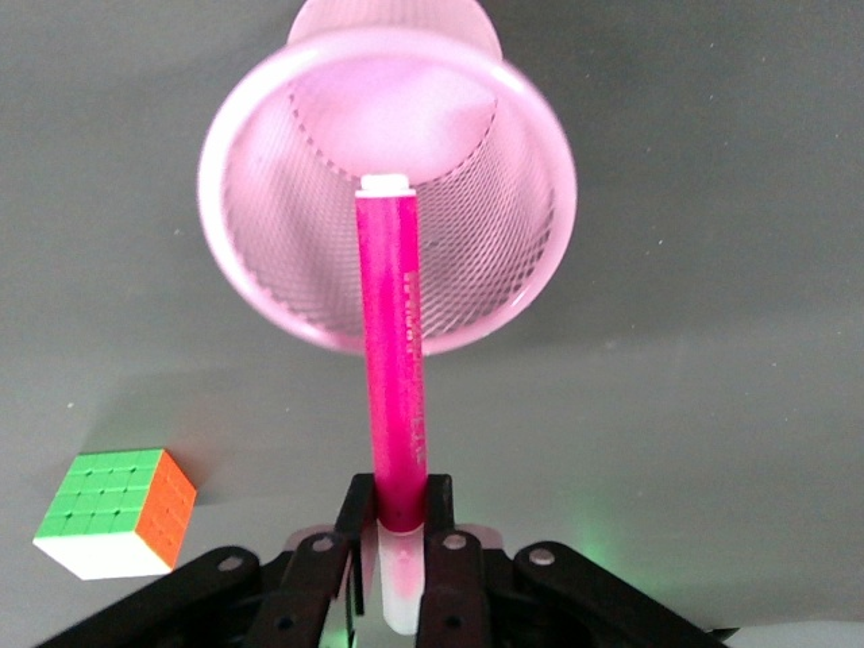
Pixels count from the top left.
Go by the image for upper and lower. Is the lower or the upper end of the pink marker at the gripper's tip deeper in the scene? Lower.
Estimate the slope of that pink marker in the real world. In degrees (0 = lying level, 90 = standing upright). 27 degrees.
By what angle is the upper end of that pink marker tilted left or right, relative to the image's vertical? Left by 3 degrees.
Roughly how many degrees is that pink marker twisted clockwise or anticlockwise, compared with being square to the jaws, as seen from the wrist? 0 degrees.
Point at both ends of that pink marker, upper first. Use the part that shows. (385, 175) and (402, 532)
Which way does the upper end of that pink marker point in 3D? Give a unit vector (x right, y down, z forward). [-0.03, -0.96, -0.28]
